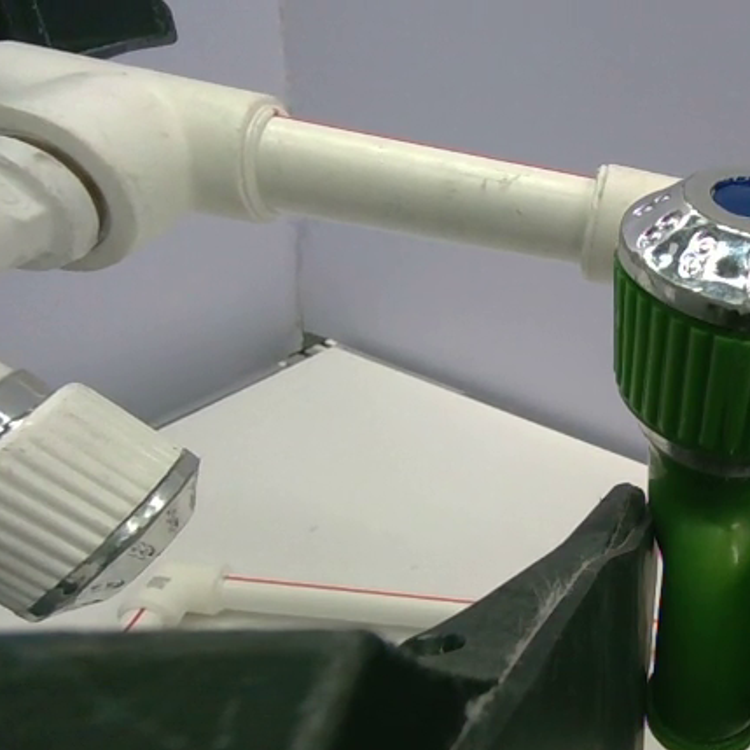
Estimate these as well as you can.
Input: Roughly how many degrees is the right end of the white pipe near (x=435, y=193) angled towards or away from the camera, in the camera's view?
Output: 16 degrees towards the camera
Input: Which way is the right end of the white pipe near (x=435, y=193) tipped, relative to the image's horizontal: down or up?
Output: Down
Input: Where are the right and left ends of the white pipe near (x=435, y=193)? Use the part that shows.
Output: (x=589, y=221) and (x=256, y=161)
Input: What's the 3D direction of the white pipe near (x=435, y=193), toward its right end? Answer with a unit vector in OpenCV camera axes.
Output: (0.94, 0.15, -0.30)
